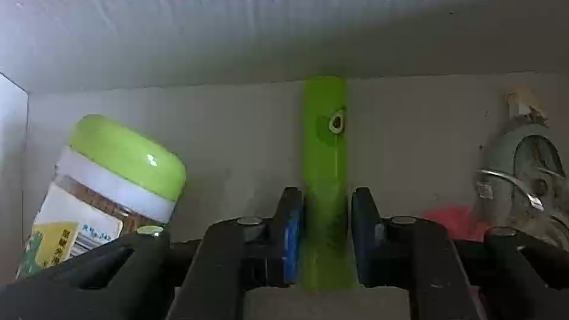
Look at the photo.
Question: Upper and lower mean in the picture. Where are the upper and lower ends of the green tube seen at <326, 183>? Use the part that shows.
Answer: <322, 76> and <330, 289>

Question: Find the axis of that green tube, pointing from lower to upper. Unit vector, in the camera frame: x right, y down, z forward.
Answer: [0.02, -0.88, 0.48]

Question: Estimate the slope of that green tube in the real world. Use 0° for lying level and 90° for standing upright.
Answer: 17 deg

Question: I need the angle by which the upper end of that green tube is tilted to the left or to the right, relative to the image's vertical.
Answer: left by 2 deg

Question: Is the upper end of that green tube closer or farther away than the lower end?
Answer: farther away

